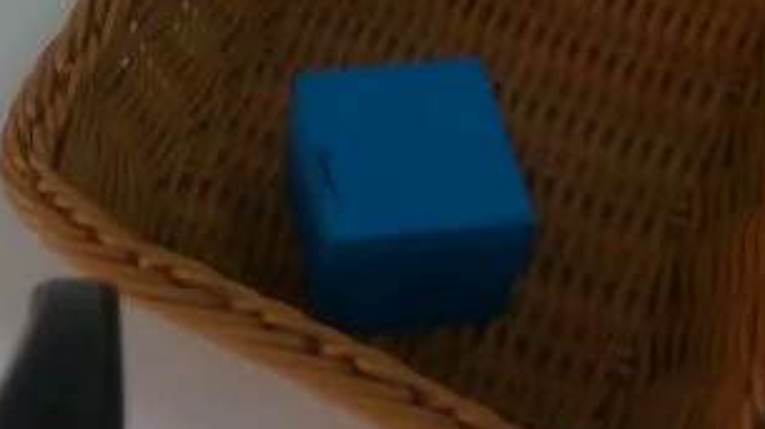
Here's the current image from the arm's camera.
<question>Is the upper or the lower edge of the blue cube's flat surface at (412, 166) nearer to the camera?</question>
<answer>the lower edge</answer>
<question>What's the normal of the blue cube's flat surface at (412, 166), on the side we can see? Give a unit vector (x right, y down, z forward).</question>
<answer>x=0.09, y=-0.52, z=-0.85</answer>
